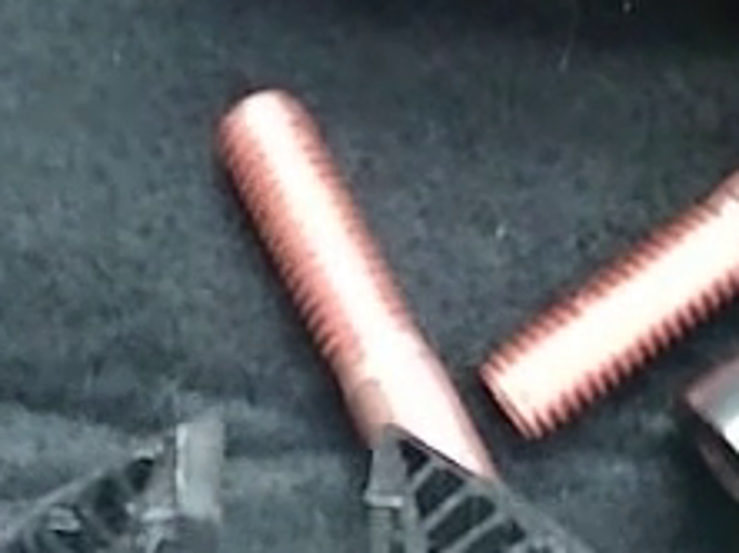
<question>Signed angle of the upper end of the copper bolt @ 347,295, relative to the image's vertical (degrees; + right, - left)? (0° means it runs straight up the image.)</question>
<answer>-30</answer>
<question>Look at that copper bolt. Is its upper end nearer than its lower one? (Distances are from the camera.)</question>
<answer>no</answer>
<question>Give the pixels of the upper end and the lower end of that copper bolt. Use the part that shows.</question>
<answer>236,102 and 460,490</answer>
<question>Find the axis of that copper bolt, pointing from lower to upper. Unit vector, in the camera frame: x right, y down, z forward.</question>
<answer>[-0.49, -0.84, 0.22]</answer>
